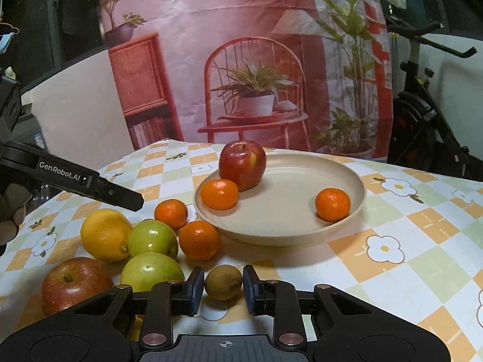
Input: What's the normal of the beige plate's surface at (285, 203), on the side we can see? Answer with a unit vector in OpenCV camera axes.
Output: [-0.16, -0.88, -0.44]
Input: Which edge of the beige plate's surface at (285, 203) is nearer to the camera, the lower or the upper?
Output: lower
